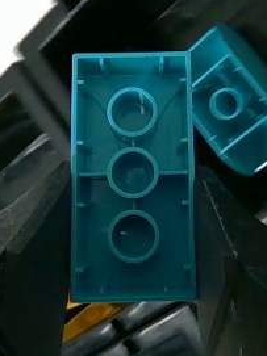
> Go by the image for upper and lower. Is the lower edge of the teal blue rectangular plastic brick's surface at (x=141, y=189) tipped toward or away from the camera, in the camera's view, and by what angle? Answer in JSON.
{"direction": "toward", "degrees": 7}
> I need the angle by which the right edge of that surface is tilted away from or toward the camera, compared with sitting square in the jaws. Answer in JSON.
{"direction": "away", "degrees": 1}
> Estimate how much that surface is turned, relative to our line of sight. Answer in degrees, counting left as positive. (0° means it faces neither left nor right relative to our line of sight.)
1
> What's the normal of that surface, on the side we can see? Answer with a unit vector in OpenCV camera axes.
(-0.03, -0.15, -0.99)
